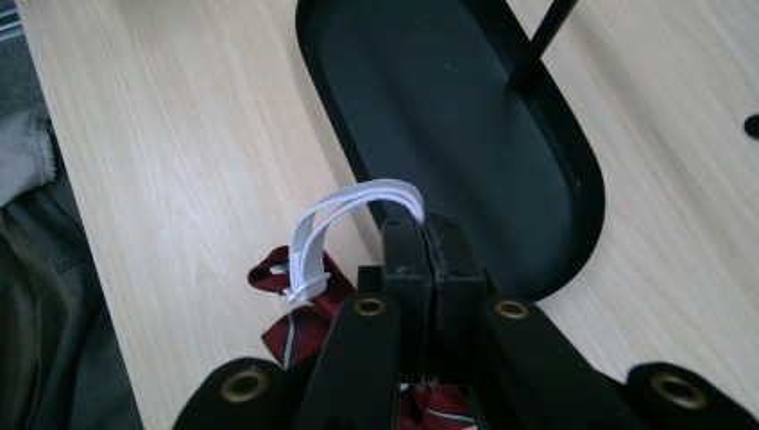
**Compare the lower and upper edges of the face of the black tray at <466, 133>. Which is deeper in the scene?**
Upper.

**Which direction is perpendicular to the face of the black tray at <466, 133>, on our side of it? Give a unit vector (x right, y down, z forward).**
x=-0.02, y=-0.21, z=-0.98

